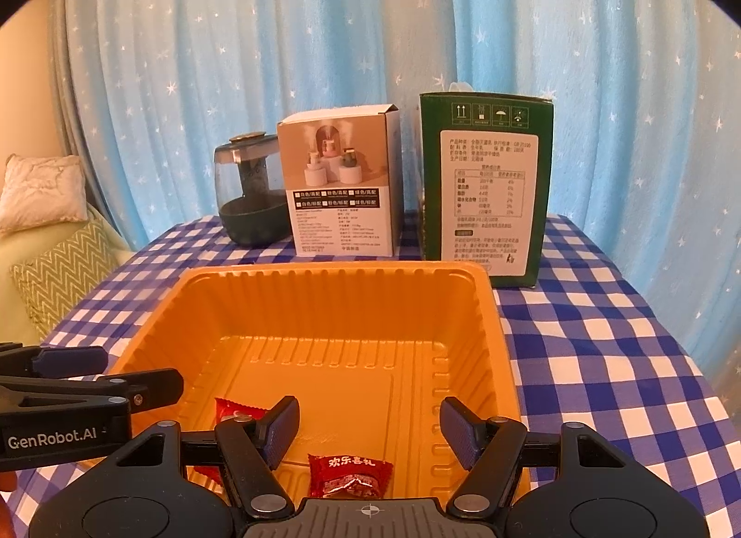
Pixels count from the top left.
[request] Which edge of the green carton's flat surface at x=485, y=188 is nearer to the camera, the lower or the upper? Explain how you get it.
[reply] Normal (right, down, forward): x=-0.07, y=0.48, z=-0.88
Result: upper
